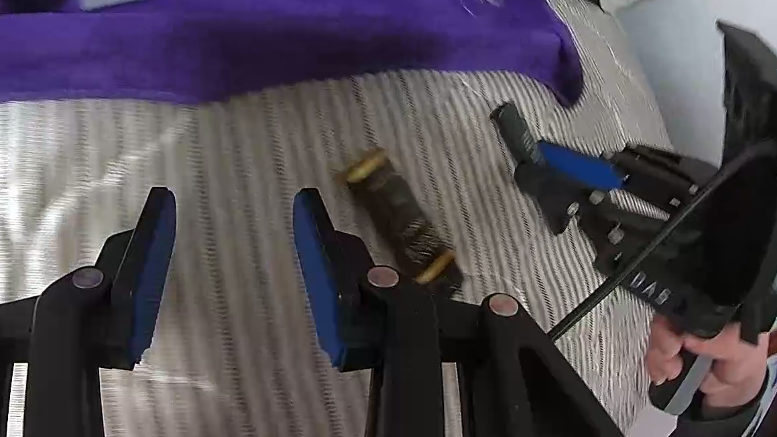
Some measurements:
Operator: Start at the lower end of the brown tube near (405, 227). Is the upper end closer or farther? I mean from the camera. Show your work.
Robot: Ends: upper (357, 159); lower (452, 296)
Axis, lower to upper (right, down, forward): [-0.58, -0.80, -0.16]
Result: closer
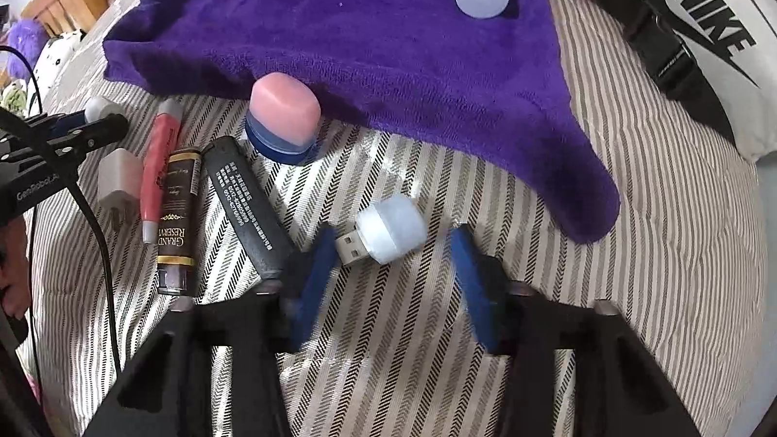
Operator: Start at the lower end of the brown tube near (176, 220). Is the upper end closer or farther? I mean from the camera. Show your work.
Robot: Ends: upper (187, 146); lower (175, 295)
Axis, lower to upper (right, down, forward): [-0.13, -0.96, 0.25]
Result: farther
